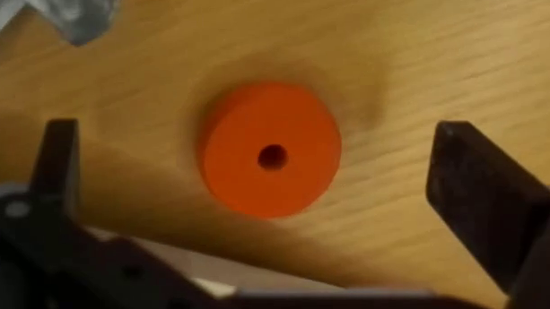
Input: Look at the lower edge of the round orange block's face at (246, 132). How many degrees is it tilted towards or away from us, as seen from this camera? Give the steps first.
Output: Normal (right, down, forward): (0.24, 0.44, -0.87)
Result: Away by 25°.
